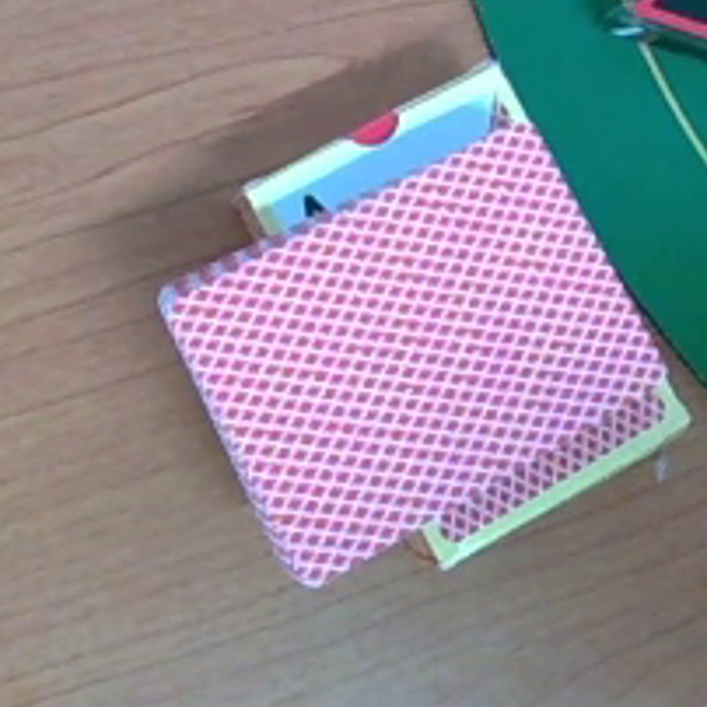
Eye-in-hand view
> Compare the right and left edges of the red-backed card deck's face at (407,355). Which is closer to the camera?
Left.
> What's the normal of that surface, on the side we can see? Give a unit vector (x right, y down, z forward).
[0.24, -0.01, -0.97]
